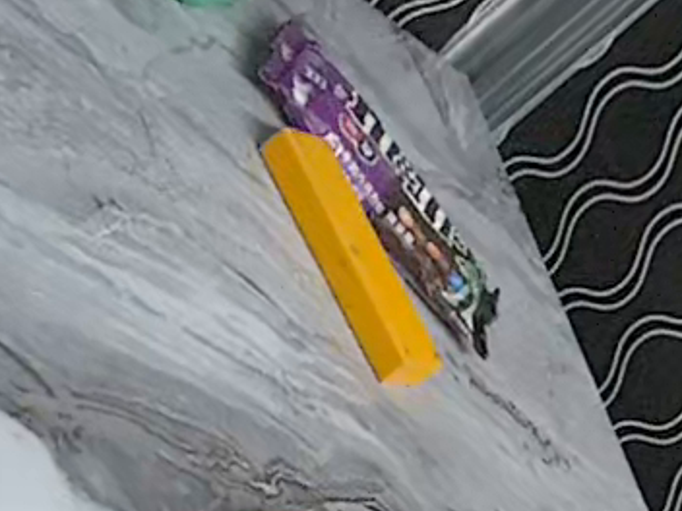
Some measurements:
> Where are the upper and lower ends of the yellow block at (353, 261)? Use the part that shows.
(286, 127) and (414, 384)
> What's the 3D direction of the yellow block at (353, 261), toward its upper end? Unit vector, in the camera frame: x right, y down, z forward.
[-0.43, -0.84, 0.32]
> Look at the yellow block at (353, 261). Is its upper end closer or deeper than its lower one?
deeper
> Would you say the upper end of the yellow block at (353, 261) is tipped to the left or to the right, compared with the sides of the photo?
left
